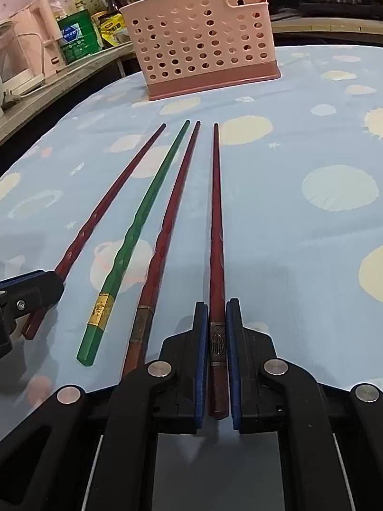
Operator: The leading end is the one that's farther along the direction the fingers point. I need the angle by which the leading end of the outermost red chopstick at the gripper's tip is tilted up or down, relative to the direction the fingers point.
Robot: Up by 30°.
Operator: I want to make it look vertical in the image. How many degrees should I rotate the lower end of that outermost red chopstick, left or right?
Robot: Turn it left by 1°.
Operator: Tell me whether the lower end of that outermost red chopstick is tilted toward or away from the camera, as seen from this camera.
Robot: Toward.
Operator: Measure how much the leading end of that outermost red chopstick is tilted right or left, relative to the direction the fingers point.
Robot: Left by 1°.
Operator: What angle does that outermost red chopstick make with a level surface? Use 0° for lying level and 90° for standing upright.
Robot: 2°.
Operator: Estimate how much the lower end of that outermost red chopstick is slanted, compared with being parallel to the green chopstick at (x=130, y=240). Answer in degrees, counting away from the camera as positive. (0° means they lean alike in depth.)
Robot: -5
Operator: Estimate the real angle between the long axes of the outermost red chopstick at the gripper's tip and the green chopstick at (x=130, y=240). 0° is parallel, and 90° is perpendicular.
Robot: 10°.
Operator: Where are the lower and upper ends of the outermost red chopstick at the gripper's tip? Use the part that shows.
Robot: (x=219, y=419) and (x=216, y=123)
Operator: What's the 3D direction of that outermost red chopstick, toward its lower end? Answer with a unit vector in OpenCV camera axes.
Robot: [-0.05, 0.74, -0.67]
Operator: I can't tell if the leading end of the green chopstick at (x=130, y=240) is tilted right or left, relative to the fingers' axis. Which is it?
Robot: Right.
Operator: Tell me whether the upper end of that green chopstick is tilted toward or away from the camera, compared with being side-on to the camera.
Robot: Away.
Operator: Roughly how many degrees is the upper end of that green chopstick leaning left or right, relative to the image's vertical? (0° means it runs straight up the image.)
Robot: Right by 24°.
